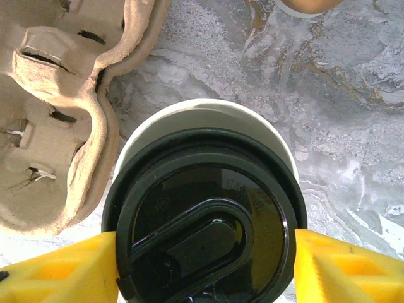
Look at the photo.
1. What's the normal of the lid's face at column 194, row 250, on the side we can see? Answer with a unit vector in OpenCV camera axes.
(0.05, 0.03, -1.00)
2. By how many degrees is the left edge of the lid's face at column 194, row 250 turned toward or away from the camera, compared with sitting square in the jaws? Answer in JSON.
{"direction": "toward", "degrees": 3}
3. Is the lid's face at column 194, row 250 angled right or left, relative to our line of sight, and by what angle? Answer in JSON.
{"direction": "right", "degrees": 1}
